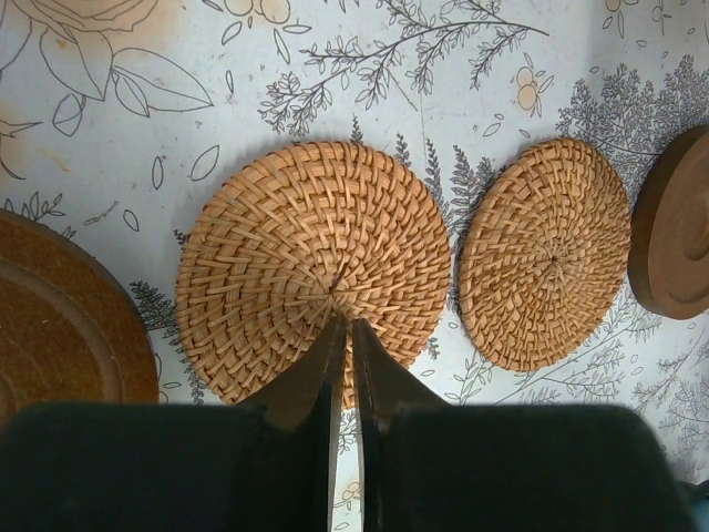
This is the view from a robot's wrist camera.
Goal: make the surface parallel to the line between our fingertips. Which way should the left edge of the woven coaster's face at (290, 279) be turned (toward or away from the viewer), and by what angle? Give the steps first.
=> Normal (right, down, forward): [0.42, 0.23, -0.88]
Line between the fingertips: [1.00, 0.00, 0.00]
Result: Turn it away from the viewer by 25°.
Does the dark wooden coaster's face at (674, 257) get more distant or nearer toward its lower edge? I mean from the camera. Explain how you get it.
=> Normal (right, down, forward): [0.50, 0.14, -0.86]
Result: More distant.
